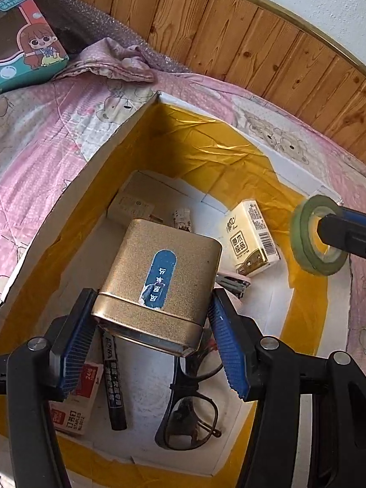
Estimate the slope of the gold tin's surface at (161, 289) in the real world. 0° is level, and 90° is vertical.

13°

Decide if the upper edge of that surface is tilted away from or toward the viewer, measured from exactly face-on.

away from the viewer

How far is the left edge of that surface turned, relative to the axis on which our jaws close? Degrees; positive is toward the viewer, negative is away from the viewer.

0

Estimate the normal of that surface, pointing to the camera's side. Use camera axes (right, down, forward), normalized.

x=0.11, y=-0.48, z=-0.87

